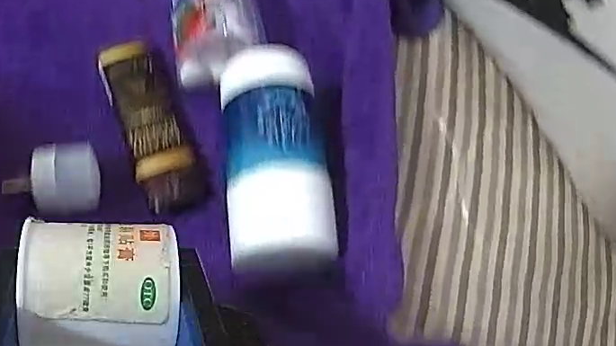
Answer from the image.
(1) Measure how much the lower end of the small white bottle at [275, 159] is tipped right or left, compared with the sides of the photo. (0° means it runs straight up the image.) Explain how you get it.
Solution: Ends: lower [284, 273]; upper [260, 46]
Result: Right by 6°
